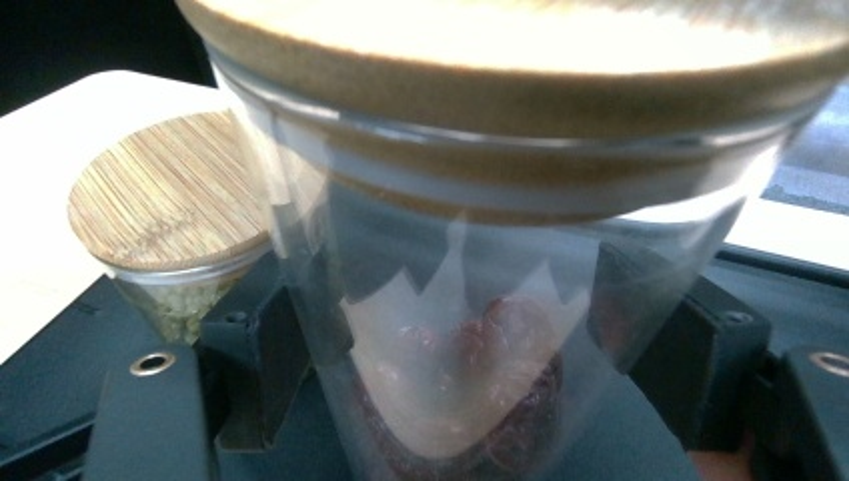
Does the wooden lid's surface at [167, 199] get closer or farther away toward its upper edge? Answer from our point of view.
Farther away
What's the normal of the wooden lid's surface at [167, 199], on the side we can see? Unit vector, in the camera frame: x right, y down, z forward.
(0.03, -0.67, -0.74)
